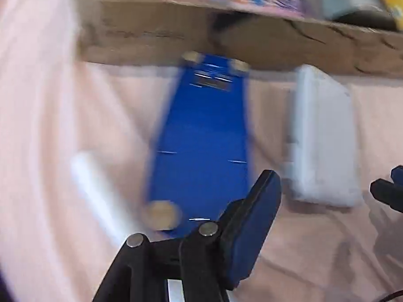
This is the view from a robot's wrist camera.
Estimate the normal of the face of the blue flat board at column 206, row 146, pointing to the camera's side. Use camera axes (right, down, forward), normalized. [0.00, -0.52, -0.85]
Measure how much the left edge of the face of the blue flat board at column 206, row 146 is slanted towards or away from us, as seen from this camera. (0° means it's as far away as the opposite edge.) 1 degree towards.
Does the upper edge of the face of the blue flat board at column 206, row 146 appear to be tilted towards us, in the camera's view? No.
